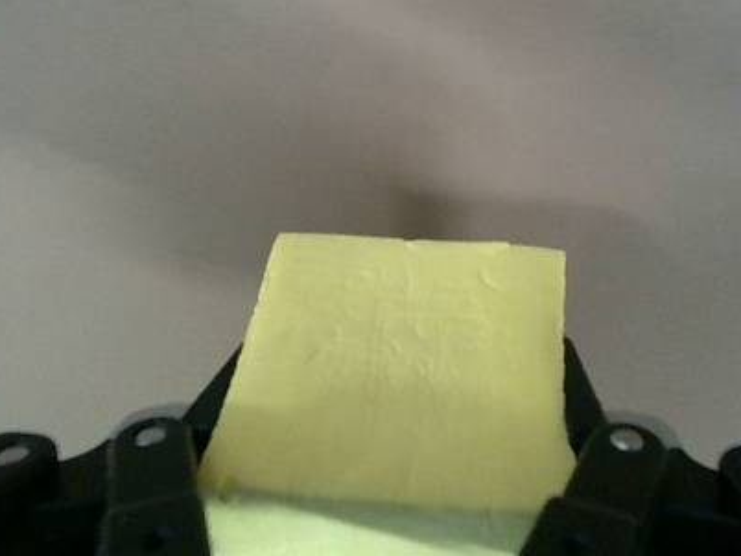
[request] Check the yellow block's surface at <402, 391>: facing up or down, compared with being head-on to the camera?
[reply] Up.
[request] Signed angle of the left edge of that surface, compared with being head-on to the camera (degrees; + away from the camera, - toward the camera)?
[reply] 1
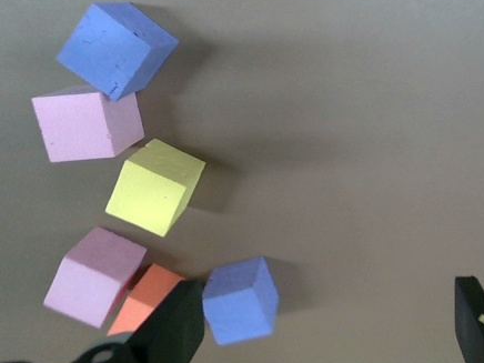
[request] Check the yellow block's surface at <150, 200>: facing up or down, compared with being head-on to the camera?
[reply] Down.
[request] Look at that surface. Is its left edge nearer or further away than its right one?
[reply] Further away.
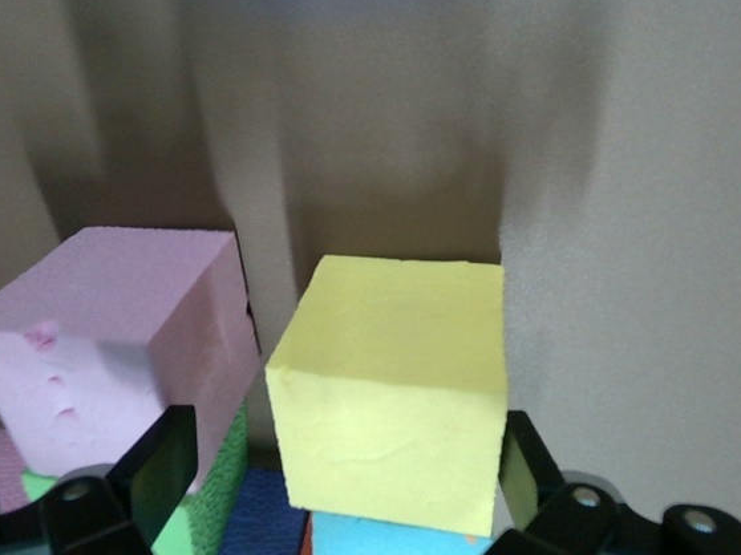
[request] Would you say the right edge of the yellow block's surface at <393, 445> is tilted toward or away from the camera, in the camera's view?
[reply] Toward.
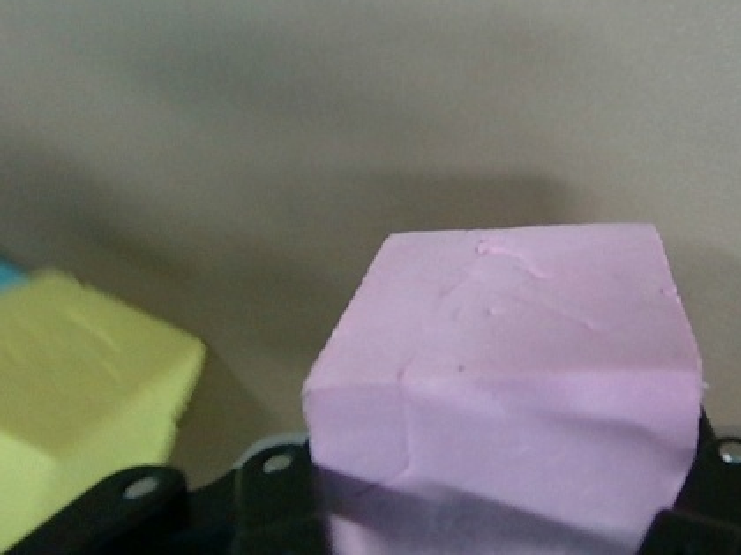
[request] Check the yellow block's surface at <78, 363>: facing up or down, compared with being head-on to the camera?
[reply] Up.
